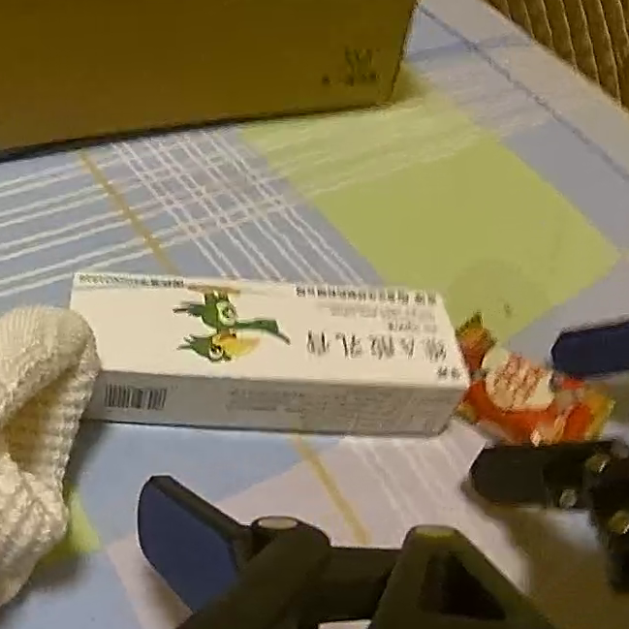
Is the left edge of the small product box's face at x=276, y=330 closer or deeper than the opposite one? Closer
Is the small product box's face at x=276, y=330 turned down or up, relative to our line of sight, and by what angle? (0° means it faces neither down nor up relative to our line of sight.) Up by 42°
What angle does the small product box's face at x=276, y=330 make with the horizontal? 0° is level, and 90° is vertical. 3°
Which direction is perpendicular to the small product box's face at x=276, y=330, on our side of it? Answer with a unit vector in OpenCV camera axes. x=0.24, y=-0.67, z=-0.70
